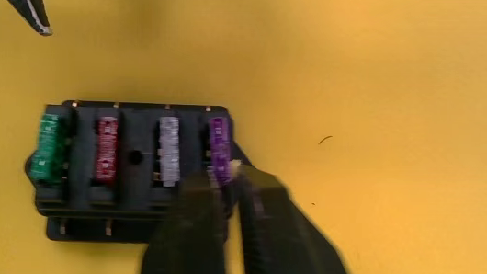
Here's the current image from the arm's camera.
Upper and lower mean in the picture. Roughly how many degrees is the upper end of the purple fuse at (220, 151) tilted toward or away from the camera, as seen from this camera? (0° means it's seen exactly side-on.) Away by 30 deg.
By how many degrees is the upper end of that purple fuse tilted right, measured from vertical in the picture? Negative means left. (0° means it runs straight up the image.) -3
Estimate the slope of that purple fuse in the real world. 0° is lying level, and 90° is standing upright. 16 deg.
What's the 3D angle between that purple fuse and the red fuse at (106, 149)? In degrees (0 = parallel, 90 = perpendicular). 11 deg.
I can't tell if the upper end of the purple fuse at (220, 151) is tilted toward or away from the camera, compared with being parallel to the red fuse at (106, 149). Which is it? Away.
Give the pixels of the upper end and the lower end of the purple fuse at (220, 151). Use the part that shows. (218, 117) and (222, 185)
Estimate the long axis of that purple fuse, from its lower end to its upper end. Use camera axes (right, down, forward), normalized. [-0.09, -0.85, 0.52]
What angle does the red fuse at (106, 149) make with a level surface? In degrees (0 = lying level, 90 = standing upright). 4 deg.
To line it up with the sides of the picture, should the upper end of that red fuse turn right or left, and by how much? Turn it left by 5 deg.
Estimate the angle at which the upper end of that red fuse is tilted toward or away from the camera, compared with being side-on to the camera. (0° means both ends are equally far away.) Away by 18 deg.
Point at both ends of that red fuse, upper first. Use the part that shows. (109, 117) and (103, 182)
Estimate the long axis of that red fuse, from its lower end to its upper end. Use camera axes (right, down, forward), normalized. [-0.04, -0.94, 0.35]
